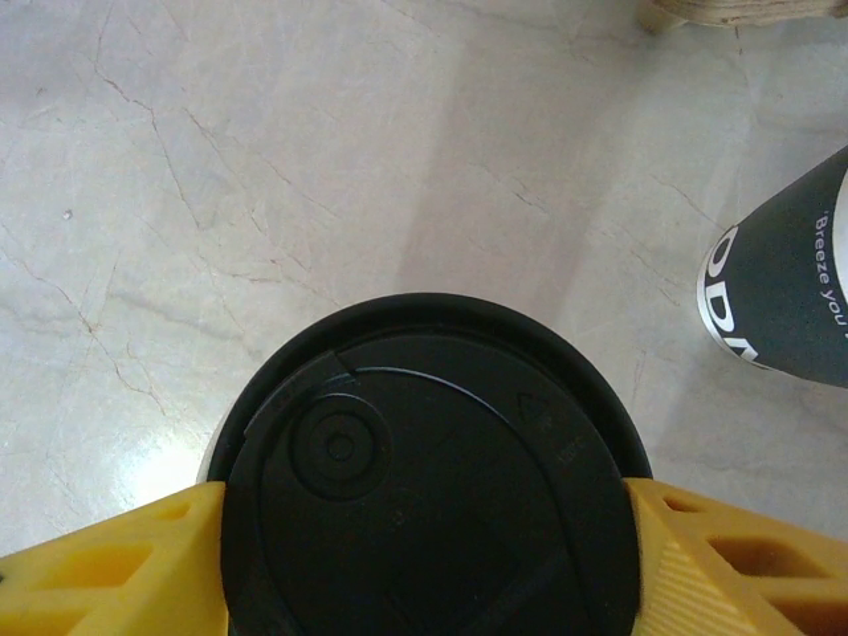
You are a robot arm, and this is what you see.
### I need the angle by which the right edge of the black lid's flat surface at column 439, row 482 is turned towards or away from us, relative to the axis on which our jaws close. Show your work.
Normal (right, down, forward): [-0.09, -0.17, -0.98]
Line between the fingertips: [1.00, -0.01, 0.00]
Result: 5 degrees towards.

